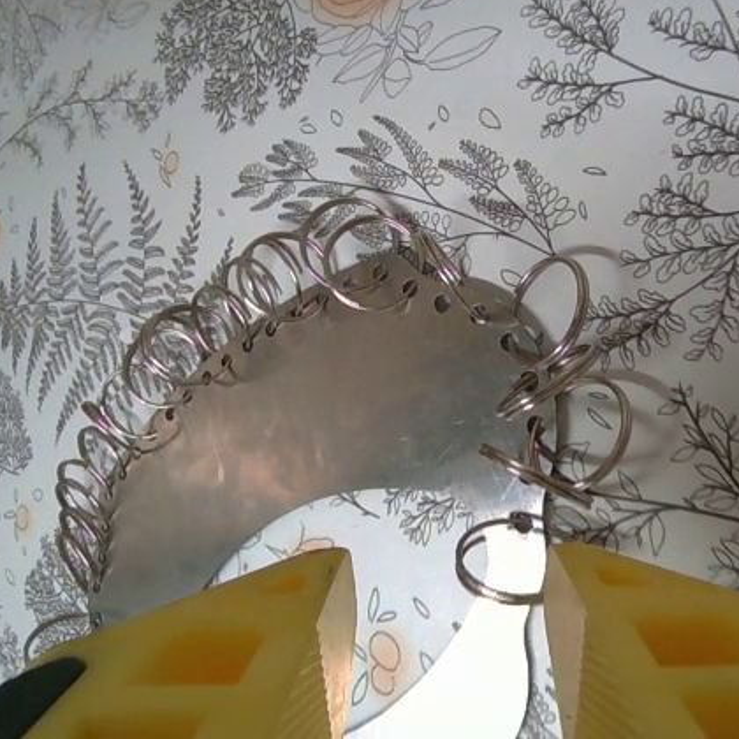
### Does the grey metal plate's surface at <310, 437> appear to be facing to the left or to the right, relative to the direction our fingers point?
left

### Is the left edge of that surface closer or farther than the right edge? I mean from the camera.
farther

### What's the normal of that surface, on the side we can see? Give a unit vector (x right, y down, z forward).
(-0.64, -0.03, -0.77)

